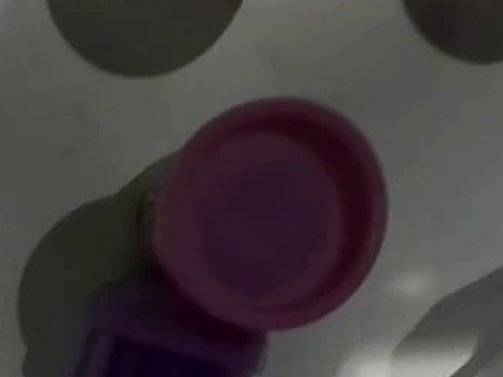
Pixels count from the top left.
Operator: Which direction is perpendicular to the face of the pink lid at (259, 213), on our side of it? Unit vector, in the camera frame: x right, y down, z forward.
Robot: x=0.34, y=-0.02, z=-0.94
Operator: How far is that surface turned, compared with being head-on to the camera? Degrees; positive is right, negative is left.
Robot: 20
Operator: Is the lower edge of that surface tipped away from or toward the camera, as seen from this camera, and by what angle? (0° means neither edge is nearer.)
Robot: 0 degrees
